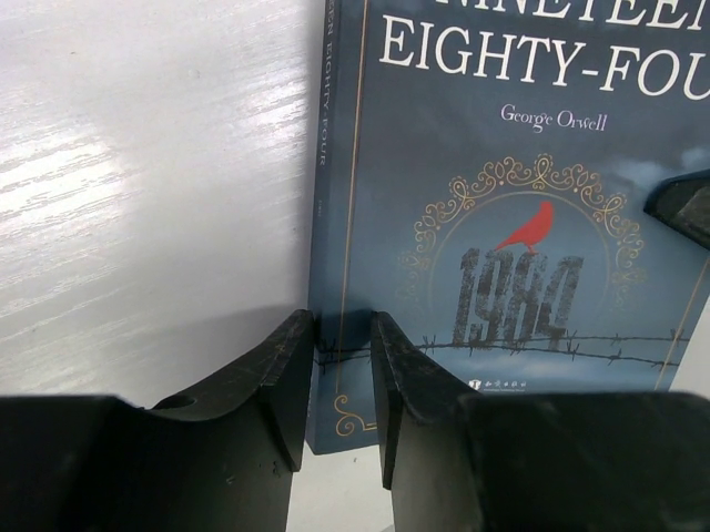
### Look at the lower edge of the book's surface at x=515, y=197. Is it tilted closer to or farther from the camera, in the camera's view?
farther

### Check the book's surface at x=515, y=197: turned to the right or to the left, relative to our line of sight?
right

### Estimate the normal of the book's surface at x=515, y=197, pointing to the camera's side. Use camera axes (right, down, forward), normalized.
x=0.13, y=0.30, z=-0.94

